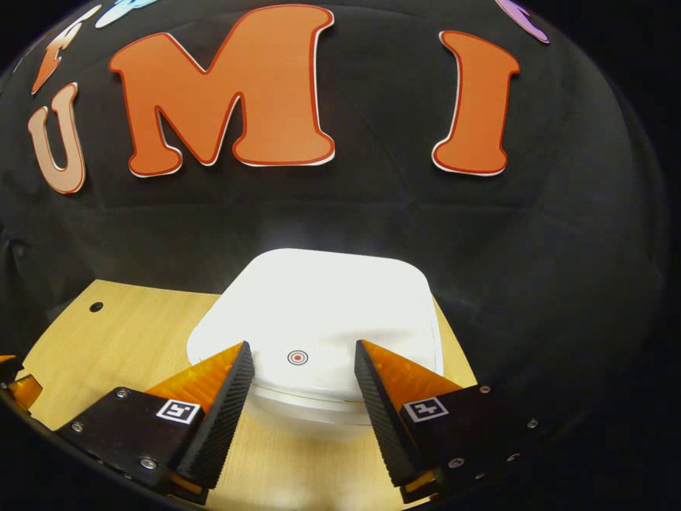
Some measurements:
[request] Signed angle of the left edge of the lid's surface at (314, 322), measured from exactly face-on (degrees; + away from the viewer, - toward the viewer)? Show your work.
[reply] Normal (right, down, forward): (0.05, -0.89, -0.46)
Result: -1
